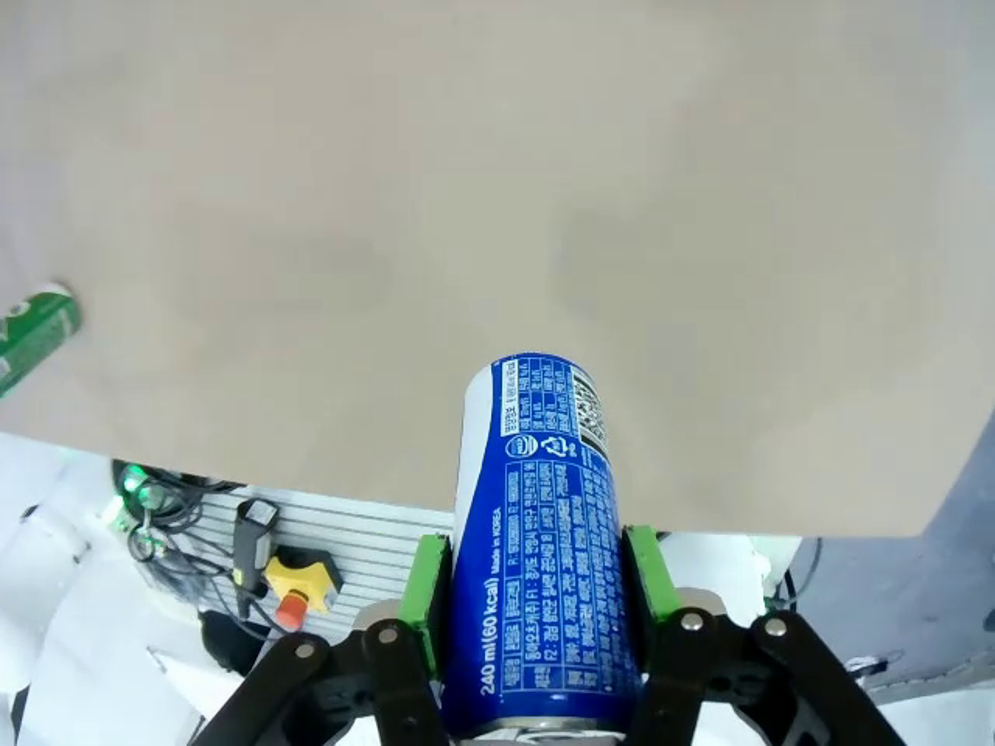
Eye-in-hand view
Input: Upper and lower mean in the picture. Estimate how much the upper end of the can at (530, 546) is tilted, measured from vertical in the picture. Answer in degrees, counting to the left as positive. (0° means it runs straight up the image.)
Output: 1
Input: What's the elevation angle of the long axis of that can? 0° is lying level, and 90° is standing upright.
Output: 83 degrees
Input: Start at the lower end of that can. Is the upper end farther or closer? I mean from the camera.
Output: farther
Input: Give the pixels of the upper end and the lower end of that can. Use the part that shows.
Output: (526, 353) and (532, 738)
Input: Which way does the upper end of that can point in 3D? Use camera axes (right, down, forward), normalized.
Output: [0.03, -0.54, 0.84]
